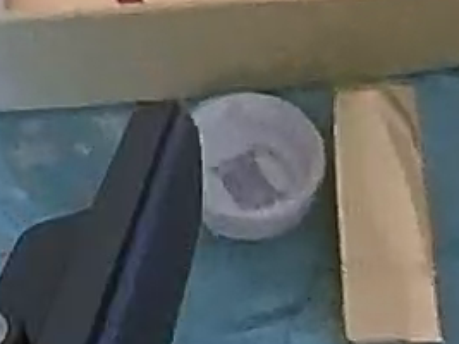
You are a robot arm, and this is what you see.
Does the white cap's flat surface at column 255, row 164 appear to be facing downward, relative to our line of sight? No
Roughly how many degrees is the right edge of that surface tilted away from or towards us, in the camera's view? Towards us by 1°
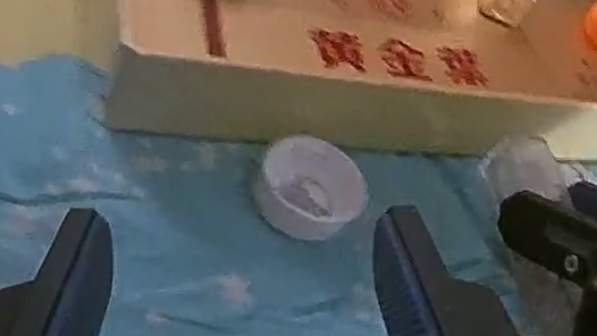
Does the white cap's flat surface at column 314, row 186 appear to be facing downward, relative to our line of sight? No
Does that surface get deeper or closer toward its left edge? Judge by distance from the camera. Closer
